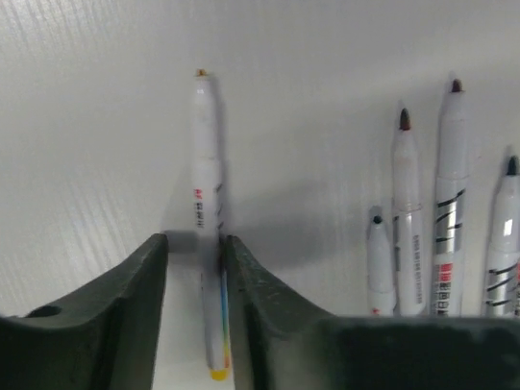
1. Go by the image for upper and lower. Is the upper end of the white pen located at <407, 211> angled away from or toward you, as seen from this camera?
toward
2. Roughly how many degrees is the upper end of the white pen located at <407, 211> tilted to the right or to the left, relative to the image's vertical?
2° left
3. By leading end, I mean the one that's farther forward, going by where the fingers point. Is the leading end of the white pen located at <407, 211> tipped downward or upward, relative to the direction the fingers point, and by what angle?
57° up
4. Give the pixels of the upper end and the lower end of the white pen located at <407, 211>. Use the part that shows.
<403, 109> and <410, 316>
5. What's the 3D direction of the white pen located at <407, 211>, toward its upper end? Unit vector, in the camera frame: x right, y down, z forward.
[-0.14, -0.94, -0.29]
